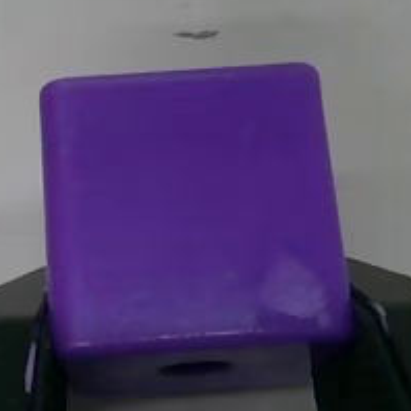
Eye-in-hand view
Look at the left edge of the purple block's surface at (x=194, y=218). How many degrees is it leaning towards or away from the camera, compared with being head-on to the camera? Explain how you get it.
Normal (right, down, forward): [0.08, -0.34, -0.94]
Result: 4 deg towards the camera
